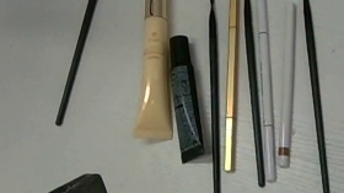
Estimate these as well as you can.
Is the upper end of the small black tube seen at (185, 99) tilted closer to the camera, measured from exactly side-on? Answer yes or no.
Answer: no
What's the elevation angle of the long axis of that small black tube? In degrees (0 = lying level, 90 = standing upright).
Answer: 0°
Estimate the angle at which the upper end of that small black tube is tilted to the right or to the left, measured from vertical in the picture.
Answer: 8° to the left
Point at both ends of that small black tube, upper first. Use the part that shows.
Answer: (176, 36) and (193, 161)
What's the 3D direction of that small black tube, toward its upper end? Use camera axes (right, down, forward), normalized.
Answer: (-0.12, -0.93, 0.34)
